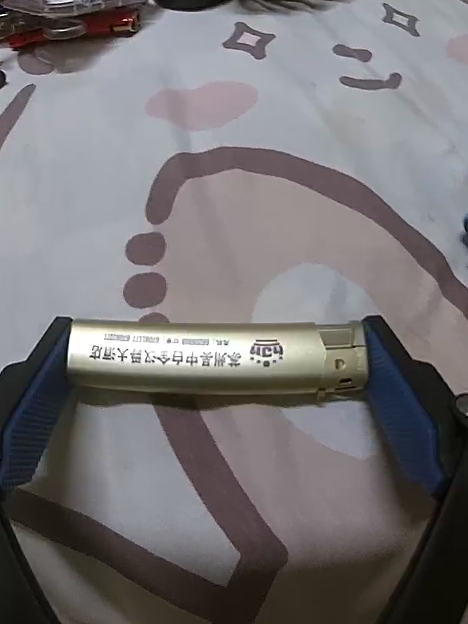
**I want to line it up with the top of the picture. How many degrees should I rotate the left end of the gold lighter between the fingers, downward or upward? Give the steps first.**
Ends: left (x=67, y=350); right (x=369, y=360)
Result: Turn it down by 2 degrees.

